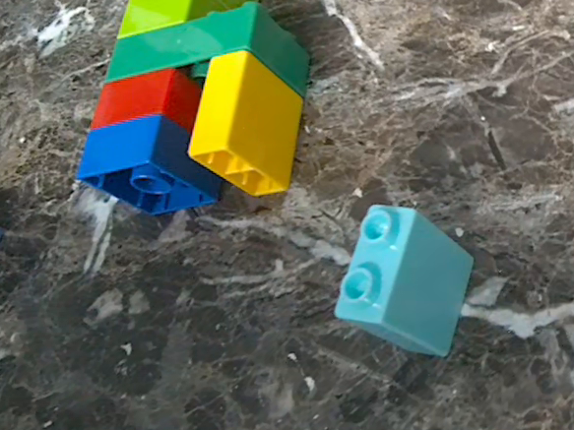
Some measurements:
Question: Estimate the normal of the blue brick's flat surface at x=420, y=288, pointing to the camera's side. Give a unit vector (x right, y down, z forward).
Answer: x=0.72, y=0.10, z=-0.69

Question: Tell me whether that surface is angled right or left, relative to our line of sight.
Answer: Right.

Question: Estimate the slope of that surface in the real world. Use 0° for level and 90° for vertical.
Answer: 90°.

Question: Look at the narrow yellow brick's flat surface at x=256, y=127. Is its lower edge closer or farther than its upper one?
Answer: Closer.

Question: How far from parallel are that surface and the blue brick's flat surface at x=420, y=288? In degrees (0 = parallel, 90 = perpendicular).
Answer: 14°.

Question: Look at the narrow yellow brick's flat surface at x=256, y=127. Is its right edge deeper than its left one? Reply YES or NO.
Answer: YES

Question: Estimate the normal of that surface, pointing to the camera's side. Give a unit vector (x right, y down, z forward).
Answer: x=0.77, y=-0.12, z=-0.62

